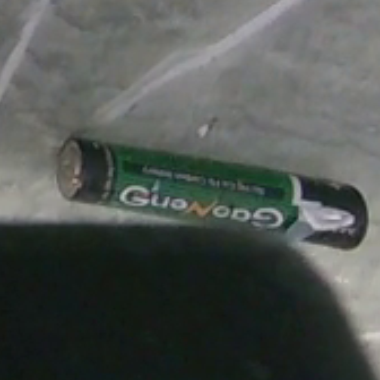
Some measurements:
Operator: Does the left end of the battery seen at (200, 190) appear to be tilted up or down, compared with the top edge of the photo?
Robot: up
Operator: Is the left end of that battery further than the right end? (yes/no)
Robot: no
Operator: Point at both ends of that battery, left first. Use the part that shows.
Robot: (57, 165) and (367, 219)
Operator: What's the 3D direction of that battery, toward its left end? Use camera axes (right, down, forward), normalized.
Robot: x=-0.89, y=-0.12, z=-0.44
